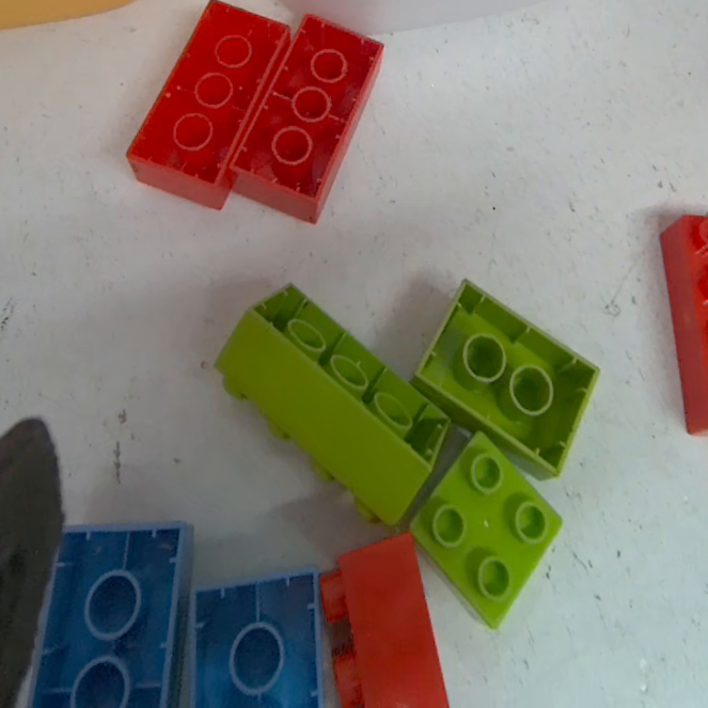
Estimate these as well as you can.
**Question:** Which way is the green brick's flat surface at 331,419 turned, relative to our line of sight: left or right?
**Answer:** Left.

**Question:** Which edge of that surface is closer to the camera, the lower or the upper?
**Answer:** Upper.

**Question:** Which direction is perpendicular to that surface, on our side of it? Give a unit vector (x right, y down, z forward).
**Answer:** [-0.27, 0.27, -0.92]

